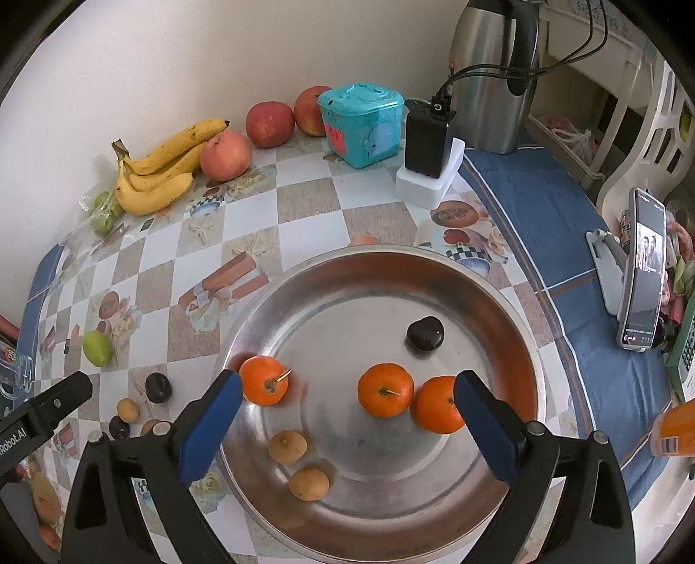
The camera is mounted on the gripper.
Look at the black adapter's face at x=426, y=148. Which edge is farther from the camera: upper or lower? the lower edge
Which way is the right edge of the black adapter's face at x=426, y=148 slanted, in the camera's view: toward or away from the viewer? toward the viewer
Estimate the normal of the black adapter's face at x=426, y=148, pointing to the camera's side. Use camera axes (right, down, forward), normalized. [-0.46, 0.81, -0.37]
